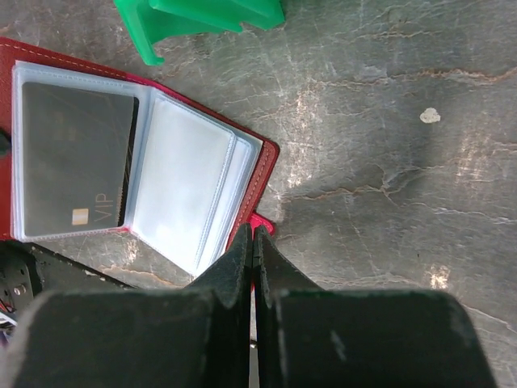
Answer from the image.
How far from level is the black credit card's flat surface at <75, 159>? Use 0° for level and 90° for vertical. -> 65°
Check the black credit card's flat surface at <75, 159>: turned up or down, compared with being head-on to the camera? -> Down
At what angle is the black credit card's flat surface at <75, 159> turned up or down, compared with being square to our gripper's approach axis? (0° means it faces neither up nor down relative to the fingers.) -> 15° up
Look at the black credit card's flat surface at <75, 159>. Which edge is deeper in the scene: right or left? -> Right
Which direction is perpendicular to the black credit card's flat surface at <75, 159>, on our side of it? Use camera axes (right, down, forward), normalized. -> (0.59, 0.47, -0.66)
